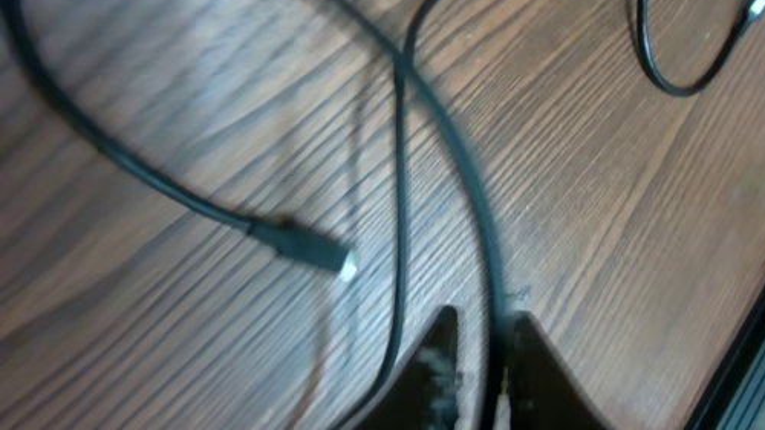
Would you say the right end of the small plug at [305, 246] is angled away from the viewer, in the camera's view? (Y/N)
Y
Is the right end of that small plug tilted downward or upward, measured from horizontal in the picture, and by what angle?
Down by 22 deg
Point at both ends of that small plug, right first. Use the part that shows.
[358, 267] and [250, 223]
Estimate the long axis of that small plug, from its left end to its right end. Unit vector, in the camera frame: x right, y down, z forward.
(0.77, 0.40, 0.49)
